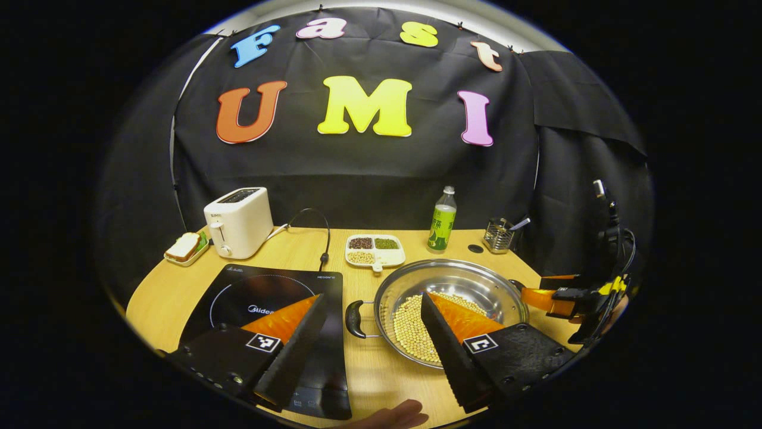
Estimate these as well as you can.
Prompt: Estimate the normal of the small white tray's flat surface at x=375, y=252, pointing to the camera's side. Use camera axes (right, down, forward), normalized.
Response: [0.07, -0.92, -0.39]

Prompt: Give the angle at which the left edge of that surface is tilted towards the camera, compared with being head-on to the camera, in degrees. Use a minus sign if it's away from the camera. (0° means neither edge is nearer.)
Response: 5

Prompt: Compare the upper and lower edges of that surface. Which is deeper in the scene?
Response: Upper.

